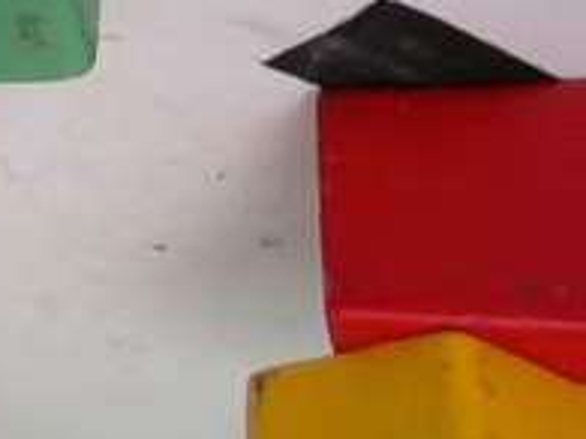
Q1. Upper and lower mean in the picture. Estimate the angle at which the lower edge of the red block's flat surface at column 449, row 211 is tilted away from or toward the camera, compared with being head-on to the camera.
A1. Toward the camera by 27°

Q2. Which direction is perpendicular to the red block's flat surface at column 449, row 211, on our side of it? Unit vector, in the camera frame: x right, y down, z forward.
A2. (-0.09, -0.45, -0.89)

